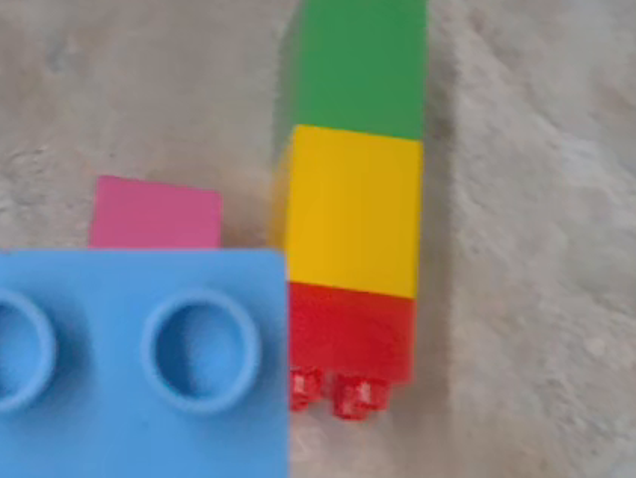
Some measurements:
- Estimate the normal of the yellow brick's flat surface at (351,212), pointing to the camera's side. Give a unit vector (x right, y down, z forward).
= (0.21, -0.28, -0.94)
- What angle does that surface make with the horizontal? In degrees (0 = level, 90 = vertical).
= 3°.
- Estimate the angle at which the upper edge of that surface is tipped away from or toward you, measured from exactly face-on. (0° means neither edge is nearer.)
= Away from me by 18°.
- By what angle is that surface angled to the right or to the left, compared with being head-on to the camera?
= To the right by 14°.
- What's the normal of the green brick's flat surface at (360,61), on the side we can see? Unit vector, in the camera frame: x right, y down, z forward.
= (0.21, -0.32, -0.92)
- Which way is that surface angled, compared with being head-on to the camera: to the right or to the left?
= To the right.
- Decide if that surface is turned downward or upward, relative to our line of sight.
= Upward.
